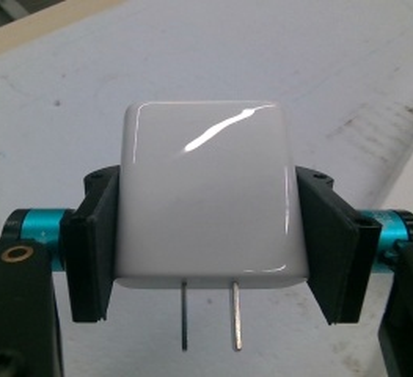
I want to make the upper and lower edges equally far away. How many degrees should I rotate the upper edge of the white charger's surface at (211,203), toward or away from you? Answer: turn it 19 deg toward me
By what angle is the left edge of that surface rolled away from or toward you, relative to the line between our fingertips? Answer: 1 deg away
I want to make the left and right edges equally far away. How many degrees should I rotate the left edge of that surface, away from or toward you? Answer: turn it 5 deg away from me
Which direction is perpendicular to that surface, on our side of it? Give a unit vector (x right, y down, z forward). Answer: x=0.08, y=-0.37, z=-0.93
